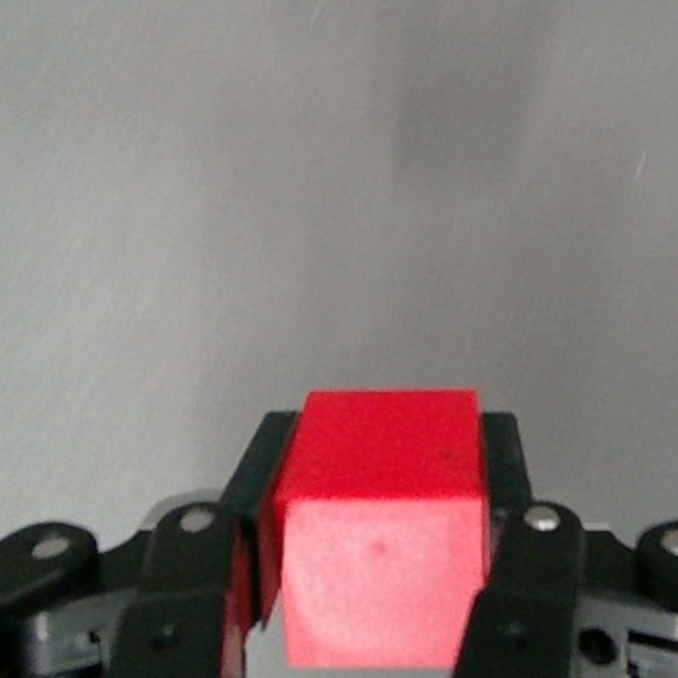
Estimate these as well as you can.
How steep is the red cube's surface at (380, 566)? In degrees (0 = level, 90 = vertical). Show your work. Normal (right, down, forward): [-0.11, 0.29, -0.95]
Up: [0.09, 0.42, -0.90]
Result: 14°
